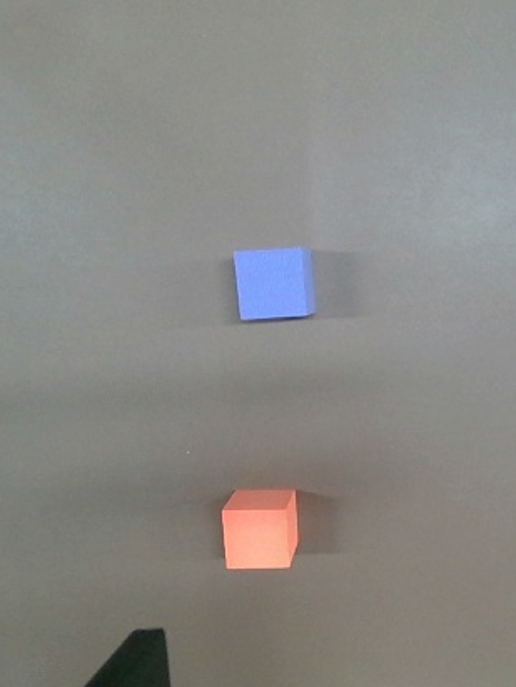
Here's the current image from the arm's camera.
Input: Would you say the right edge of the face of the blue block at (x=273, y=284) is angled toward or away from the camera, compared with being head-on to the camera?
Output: toward
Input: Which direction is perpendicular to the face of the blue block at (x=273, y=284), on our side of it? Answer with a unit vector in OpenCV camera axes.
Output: (-0.26, 0.17, -0.95)
